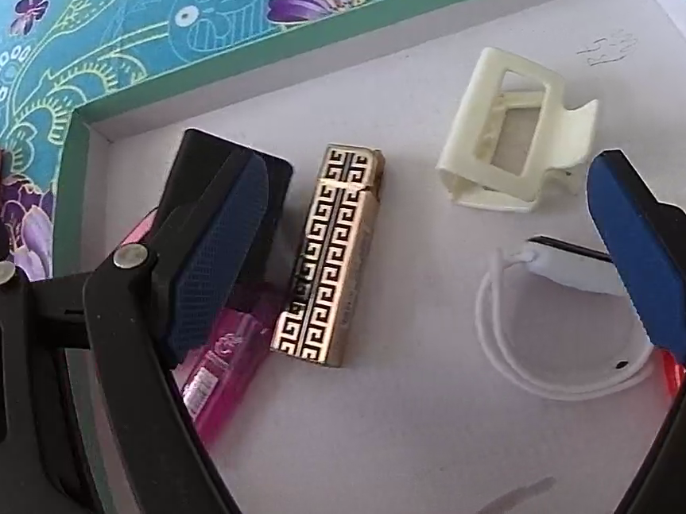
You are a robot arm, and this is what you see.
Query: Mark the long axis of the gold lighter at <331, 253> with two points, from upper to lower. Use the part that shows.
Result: <355, 143> and <308, 363>
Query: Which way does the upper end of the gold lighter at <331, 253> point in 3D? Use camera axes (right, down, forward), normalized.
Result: x=0.20, y=-0.96, z=0.18
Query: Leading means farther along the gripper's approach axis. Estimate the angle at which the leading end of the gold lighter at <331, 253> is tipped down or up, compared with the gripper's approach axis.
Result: up by 36°
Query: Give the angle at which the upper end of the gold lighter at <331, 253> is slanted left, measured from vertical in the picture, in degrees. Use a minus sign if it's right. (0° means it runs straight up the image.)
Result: -12
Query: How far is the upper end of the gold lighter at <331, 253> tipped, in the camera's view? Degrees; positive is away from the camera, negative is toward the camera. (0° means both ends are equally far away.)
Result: 11
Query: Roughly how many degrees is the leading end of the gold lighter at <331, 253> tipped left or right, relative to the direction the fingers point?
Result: right by 9°
